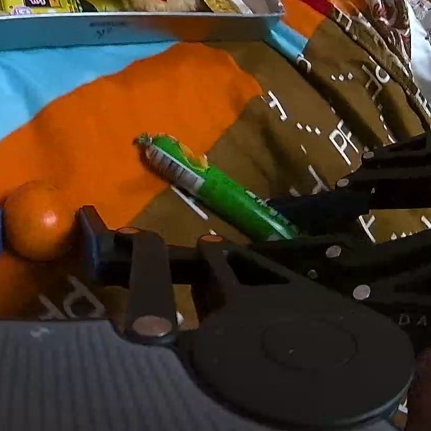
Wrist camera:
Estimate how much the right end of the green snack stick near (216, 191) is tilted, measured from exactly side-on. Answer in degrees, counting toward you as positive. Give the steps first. Ends: right (292, 245); left (137, 138)
Axis, left to right (right, down, forward): (0.82, 0.57, 0.07)
Result: -2
